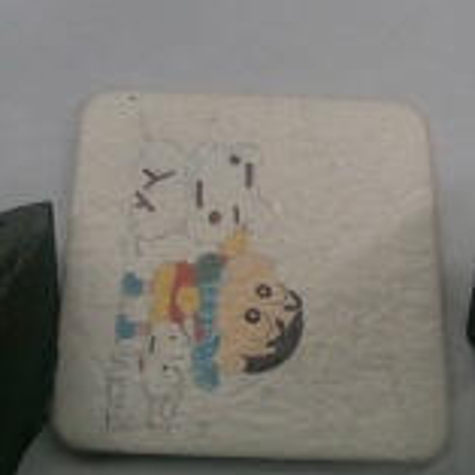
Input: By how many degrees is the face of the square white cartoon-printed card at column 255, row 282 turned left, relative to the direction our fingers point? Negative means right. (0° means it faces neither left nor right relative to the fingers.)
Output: 1
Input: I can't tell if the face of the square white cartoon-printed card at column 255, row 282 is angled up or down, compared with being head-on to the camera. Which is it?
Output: Up
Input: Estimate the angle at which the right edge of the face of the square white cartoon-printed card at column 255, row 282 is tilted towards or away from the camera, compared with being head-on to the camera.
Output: Away by 4 deg
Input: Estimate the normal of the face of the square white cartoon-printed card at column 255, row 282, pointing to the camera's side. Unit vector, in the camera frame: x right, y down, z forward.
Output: x=0.05, y=-0.30, z=-0.95
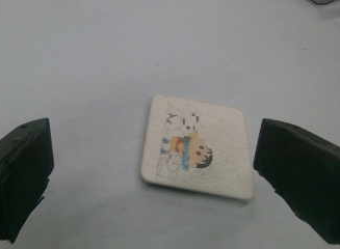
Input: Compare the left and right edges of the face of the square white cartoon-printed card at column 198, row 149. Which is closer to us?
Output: Left
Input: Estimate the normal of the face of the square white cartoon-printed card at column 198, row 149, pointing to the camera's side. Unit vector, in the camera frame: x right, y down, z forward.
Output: x=0.21, y=-0.55, z=-0.81
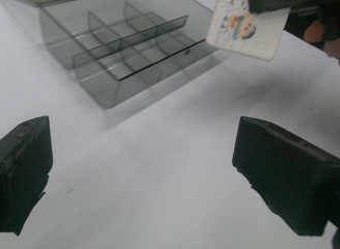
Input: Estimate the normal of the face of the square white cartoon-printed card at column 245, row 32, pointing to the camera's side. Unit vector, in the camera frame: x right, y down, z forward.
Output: x=0.00, y=-0.07, z=-1.00
